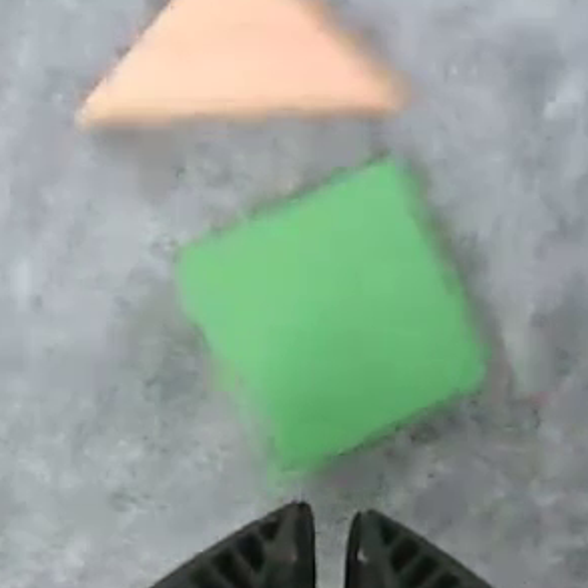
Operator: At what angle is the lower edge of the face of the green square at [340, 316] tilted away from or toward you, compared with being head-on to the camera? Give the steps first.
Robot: Normal (right, down, forward): [-0.03, -0.10, -0.99]
Result: 4 deg toward
